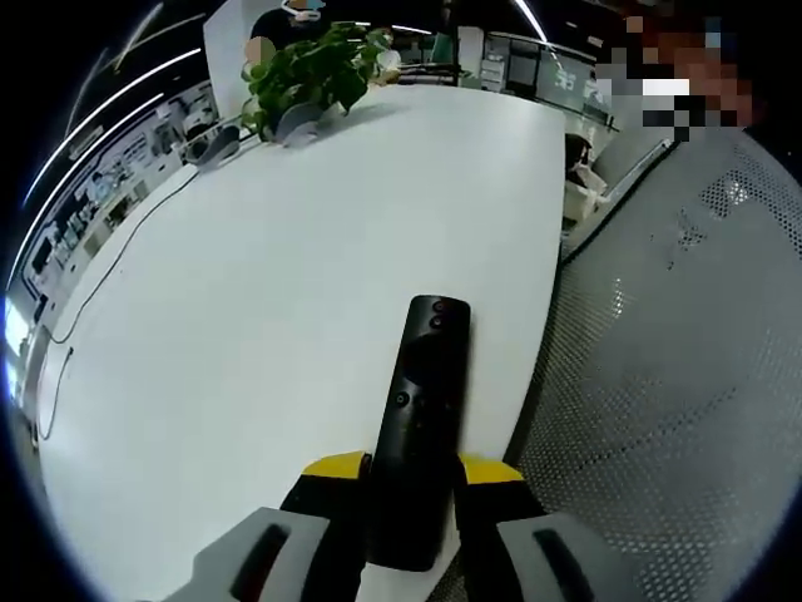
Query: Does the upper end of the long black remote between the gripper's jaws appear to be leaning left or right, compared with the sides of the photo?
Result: right
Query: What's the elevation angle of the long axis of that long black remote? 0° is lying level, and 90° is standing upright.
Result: 5 deg
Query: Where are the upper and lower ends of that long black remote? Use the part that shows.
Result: (x=441, y=296) and (x=396, y=569)
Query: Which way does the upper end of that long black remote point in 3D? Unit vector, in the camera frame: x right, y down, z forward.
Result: [0.19, -0.84, 0.52]
